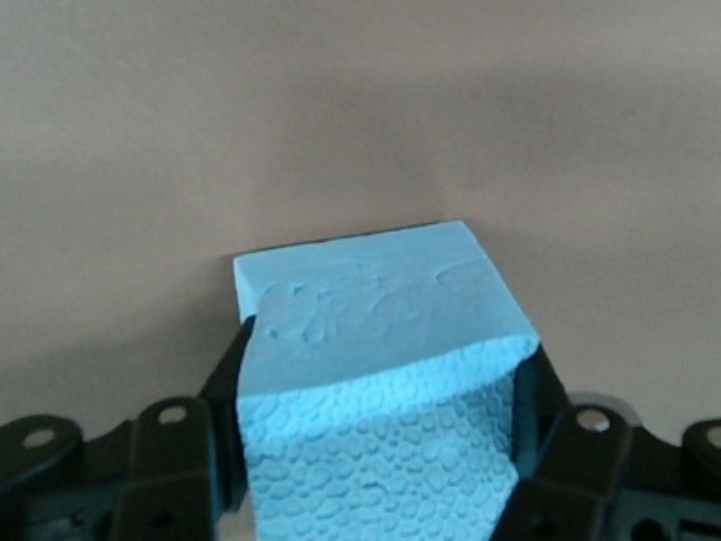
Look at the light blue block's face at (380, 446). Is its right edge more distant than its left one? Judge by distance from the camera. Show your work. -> Normal (right, down, forward): x=0.24, y=0.37, z=-0.90
Result: yes
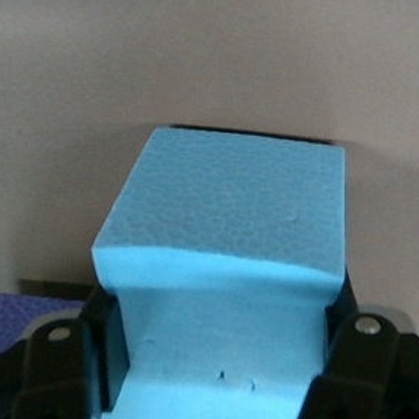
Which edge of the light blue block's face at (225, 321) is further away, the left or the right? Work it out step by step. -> Normal (right, down, forward): x=-0.16, y=0.51, z=-0.85
Result: left
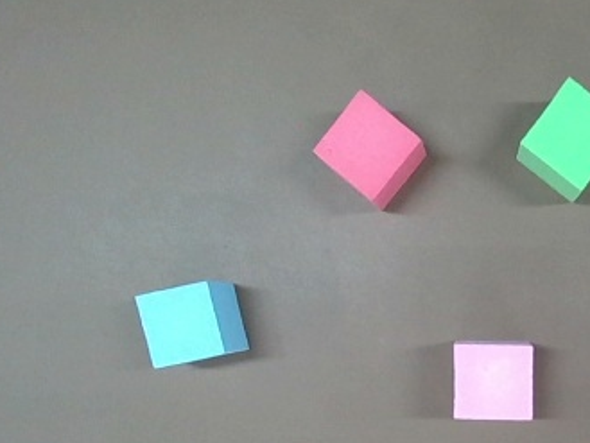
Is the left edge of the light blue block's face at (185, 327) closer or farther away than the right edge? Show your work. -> Normal (right, down, forward): x=-0.23, y=-0.12, z=-0.97
Result: farther away
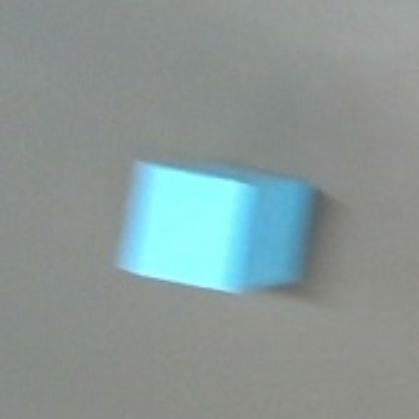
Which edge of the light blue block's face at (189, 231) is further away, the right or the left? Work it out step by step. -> Normal (right, down, forward): x=-0.56, y=0.03, z=-0.83
Result: left
